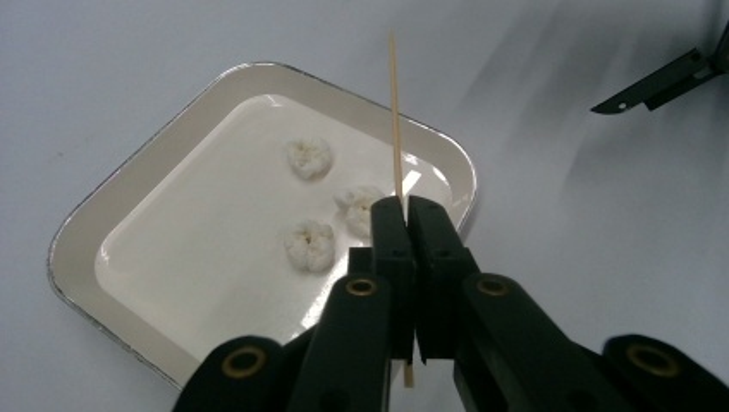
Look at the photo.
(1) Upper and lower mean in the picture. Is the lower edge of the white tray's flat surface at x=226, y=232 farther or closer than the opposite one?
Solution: Closer.
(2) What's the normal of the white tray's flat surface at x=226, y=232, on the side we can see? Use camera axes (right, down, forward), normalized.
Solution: x=-0.01, y=-0.46, z=-0.89
